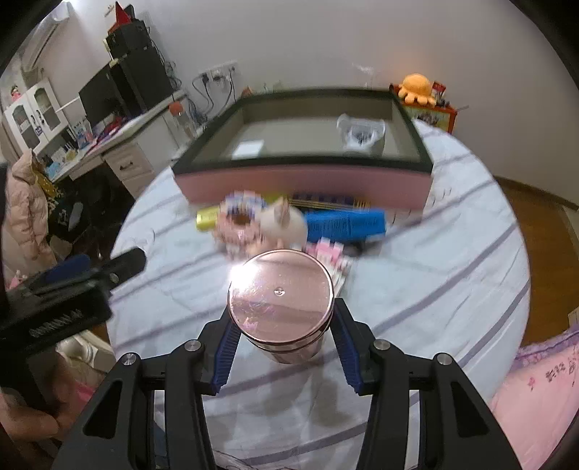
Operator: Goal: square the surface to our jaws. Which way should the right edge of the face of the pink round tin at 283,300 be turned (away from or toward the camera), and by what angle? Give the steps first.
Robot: Normal (right, down, forward): (-0.12, -0.57, -0.81)
Line between the fingertips: (1.00, 0.00, 0.02)
Result: turn it away from the camera by 8 degrees
